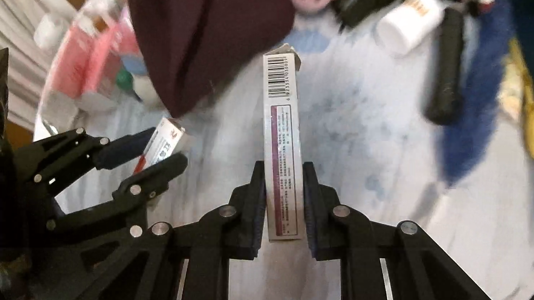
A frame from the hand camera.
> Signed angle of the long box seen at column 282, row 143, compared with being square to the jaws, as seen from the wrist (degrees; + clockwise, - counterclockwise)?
-3
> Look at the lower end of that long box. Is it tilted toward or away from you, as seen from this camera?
Toward
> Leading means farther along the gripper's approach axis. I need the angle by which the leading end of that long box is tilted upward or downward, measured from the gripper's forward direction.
Up by 56 deg
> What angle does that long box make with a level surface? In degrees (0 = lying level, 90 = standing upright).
3 deg
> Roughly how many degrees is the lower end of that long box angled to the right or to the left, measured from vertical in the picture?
Right by 3 deg
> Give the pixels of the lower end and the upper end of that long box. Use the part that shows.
column 287, row 241 and column 277, row 45
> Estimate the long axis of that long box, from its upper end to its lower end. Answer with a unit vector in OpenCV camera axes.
x=0.03, y=0.99, z=-0.16
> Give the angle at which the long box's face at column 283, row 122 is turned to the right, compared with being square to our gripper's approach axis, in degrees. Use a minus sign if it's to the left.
-6
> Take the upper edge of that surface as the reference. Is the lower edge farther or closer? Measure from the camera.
Closer
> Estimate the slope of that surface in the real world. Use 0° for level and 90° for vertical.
5 deg
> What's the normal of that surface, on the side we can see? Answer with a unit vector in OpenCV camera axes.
x=-0.16, y=-0.14, z=-0.98
